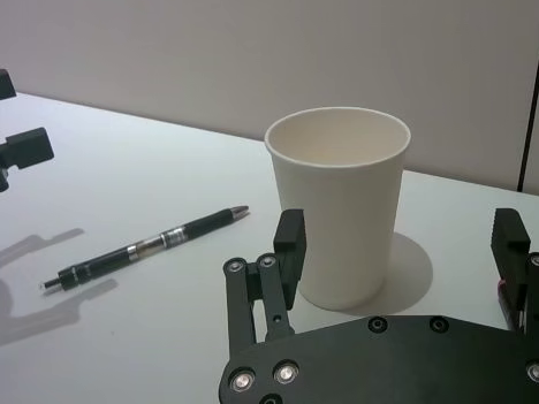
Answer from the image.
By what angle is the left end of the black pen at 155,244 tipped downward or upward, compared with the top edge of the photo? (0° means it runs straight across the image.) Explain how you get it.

Ends: left 41,288; right 248,209
Result: down by 21°

